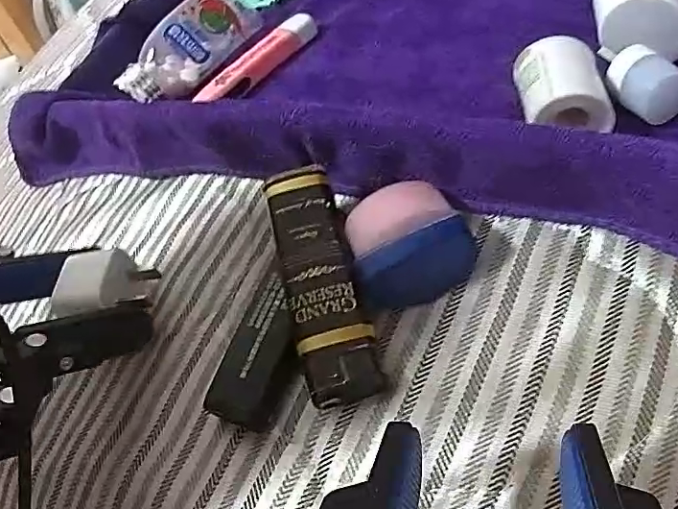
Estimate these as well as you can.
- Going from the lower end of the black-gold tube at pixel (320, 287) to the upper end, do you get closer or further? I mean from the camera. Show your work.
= Ends: upper (293, 170); lower (352, 403)
Axis, lower to upper (right, down, forward): (-0.23, -0.84, 0.49)
Result: Further
